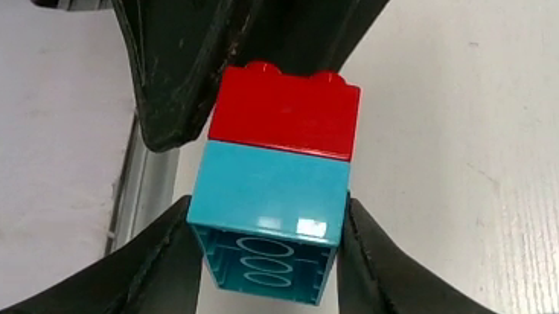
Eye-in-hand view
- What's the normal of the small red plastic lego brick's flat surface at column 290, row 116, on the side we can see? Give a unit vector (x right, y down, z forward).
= (0.03, -0.40, -0.92)
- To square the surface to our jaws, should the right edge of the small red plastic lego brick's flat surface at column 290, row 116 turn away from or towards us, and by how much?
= turn it towards us by 3 deg
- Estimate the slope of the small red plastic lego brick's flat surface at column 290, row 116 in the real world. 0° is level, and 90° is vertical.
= 17 deg
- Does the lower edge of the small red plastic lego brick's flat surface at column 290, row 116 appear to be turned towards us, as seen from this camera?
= yes
